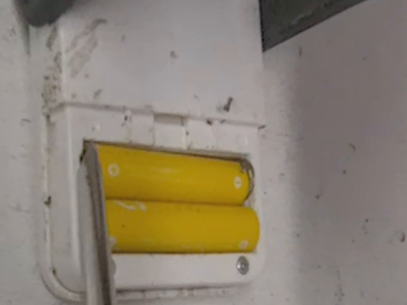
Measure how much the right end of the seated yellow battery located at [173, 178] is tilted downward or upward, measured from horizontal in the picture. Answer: Down by 5 degrees
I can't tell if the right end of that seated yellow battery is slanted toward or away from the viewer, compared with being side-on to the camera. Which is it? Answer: Away
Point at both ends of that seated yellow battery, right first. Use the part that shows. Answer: [252, 185] and [95, 171]
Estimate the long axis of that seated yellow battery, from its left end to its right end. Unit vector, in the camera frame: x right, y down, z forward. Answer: (0.79, 0.09, 0.61)
